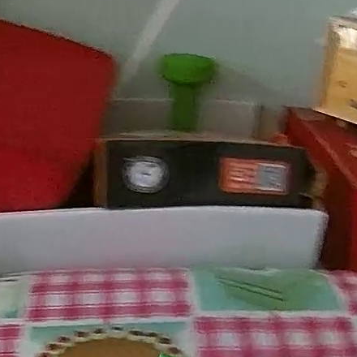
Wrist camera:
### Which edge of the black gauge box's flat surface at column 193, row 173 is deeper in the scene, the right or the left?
Right.

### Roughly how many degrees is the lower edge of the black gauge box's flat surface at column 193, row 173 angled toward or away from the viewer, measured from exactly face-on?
7 degrees away.

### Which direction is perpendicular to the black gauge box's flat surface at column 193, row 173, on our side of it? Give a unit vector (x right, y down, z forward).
[0.20, 0.12, -0.97]

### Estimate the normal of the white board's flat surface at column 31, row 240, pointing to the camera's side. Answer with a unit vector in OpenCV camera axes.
[0.04, 0.28, -0.96]

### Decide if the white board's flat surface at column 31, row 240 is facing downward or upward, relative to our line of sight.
Down.

